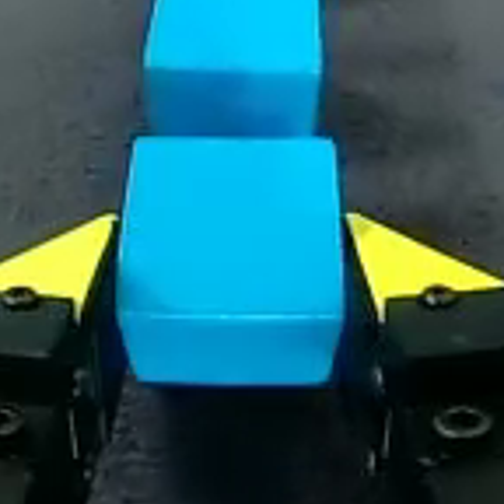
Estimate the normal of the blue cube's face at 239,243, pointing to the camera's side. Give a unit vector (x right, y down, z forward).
x=0.02, y=-0.47, z=-0.88
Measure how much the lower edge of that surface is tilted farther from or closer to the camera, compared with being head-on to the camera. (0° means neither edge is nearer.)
29° closer.
